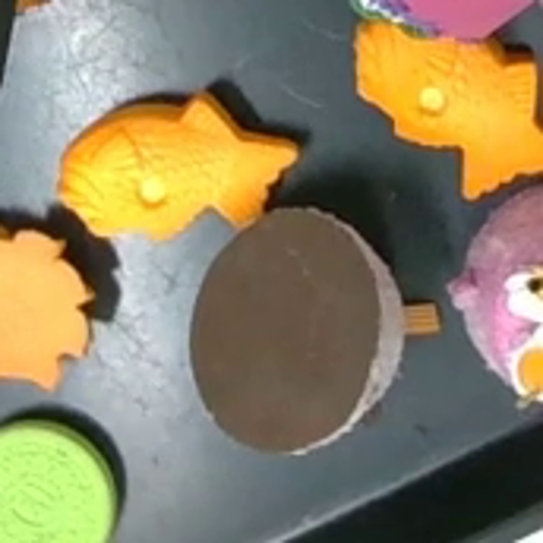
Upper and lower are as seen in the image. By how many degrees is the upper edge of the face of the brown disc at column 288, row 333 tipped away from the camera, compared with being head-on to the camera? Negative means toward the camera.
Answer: 4
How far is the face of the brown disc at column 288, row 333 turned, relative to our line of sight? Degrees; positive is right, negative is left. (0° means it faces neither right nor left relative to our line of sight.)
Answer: -32
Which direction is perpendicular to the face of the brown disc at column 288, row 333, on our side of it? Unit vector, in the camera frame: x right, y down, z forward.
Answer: (-0.54, -0.09, -0.84)
